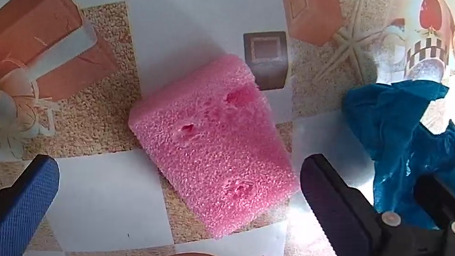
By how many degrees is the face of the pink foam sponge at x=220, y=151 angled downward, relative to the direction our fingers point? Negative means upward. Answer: -4
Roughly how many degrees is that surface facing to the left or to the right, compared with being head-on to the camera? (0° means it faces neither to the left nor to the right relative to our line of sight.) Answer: 14 degrees right
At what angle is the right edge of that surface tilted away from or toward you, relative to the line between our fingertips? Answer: 4 degrees away
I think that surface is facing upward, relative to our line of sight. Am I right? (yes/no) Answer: no
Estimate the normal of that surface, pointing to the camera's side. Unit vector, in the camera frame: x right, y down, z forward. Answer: [0.24, 0.37, -0.90]
